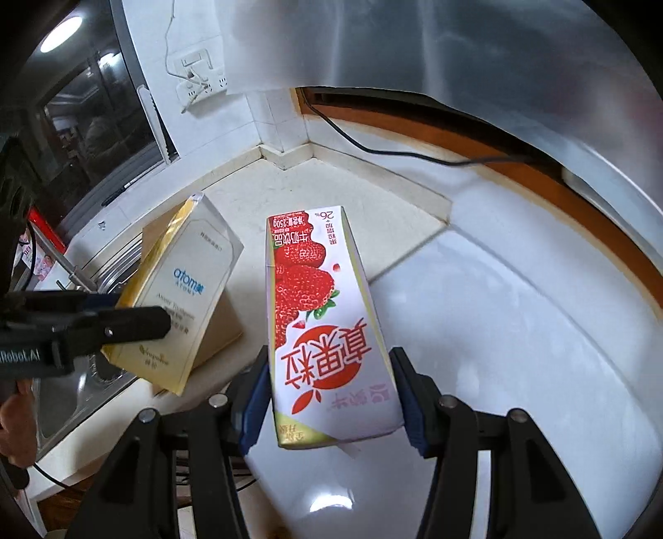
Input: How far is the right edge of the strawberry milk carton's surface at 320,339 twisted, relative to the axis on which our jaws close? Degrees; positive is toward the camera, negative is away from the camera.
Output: 4
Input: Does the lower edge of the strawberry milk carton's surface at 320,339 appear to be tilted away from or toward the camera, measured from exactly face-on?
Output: Toward
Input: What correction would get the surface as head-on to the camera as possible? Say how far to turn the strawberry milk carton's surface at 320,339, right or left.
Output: Turn it 6 degrees right
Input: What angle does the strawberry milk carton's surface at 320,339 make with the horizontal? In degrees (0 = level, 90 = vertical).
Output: 7 degrees
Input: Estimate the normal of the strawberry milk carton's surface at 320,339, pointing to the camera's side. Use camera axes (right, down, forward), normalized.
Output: x=-0.06, y=-0.62, z=-0.78
